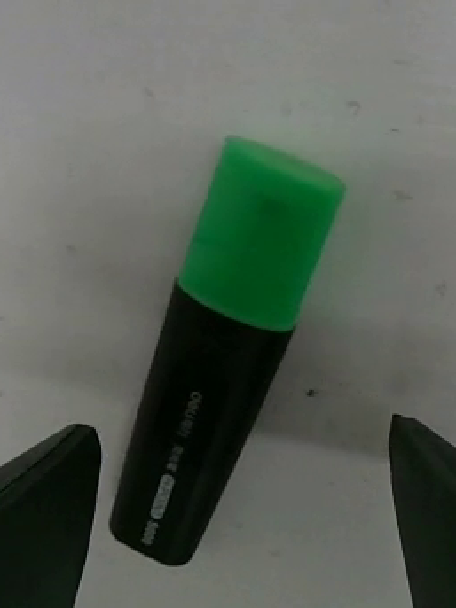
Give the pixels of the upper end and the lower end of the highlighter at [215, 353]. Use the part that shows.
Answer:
[284, 152] and [145, 558]
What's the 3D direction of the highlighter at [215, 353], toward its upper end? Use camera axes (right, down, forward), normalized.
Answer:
[0.29, -0.86, -0.43]
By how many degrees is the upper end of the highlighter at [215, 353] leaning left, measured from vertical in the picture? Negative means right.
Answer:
-19
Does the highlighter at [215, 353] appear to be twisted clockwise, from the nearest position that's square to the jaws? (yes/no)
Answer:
Yes
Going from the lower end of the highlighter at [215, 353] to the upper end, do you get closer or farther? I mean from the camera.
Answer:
Closer
